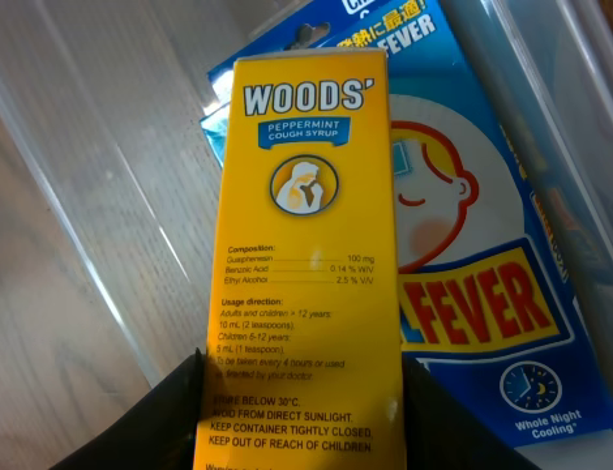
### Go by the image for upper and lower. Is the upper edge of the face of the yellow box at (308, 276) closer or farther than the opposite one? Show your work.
Normal (right, down, forward): x=-0.13, y=-0.31, z=-0.94
Result: farther

